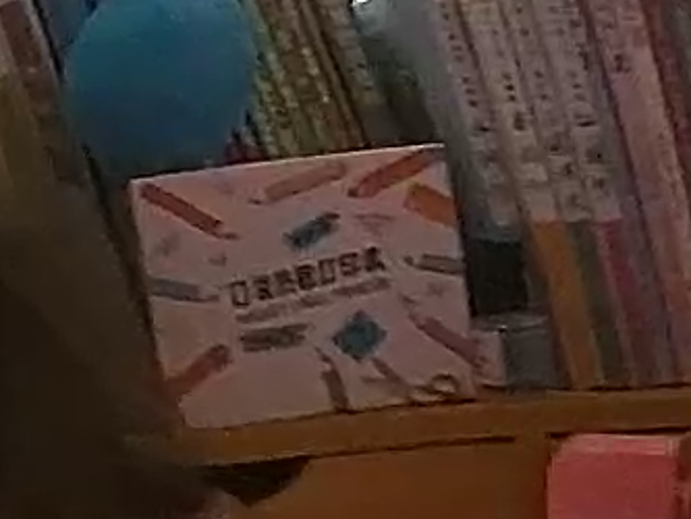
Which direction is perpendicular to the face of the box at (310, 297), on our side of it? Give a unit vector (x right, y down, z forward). [0.14, -0.04, -0.99]
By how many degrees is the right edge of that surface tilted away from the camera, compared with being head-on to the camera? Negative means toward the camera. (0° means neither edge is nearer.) 7
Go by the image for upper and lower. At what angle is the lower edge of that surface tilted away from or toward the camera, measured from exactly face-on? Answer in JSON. {"direction": "toward", "degrees": 1}
